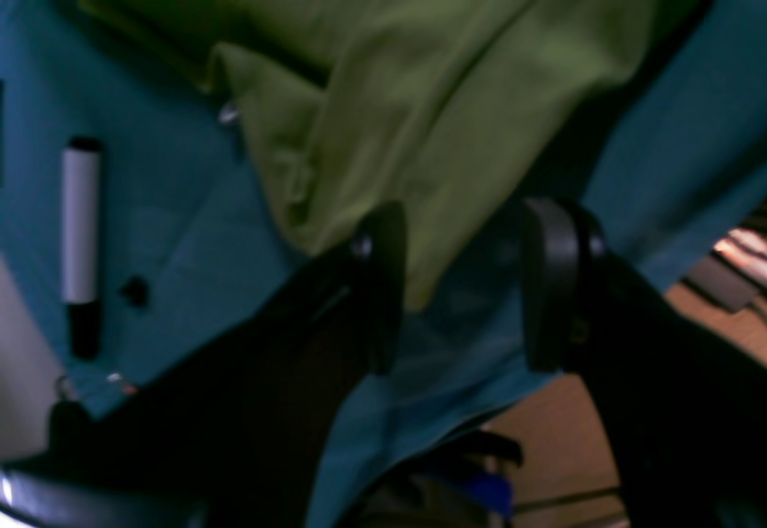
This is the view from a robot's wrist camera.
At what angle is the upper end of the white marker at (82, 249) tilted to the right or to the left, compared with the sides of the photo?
0°
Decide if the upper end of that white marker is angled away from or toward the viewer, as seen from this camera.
toward
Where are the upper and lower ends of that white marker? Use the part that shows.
(83, 137) and (82, 360)
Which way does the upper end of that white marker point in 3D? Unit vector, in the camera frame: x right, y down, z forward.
[0.22, -0.92, -0.34]
